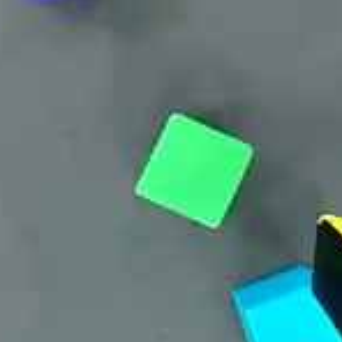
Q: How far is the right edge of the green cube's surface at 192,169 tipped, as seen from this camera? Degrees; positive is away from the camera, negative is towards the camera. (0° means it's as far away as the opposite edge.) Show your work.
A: Normal (right, down, forward): (0.00, -0.02, -1.00)
Result: 3
